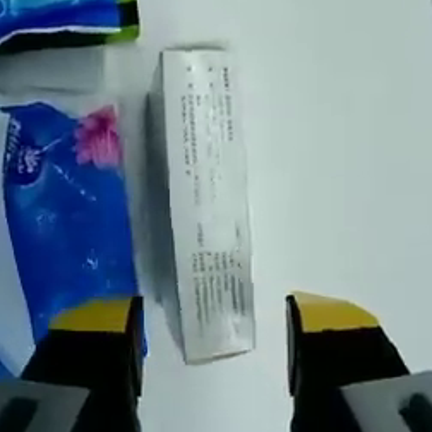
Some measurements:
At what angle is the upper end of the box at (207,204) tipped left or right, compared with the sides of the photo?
5 degrees left.

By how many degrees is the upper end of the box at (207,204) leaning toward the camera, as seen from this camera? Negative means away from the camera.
7

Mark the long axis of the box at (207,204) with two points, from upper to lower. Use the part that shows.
(194,47) and (222,360)

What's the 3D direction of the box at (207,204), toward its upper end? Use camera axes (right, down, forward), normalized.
(-0.09, -0.99, -0.13)

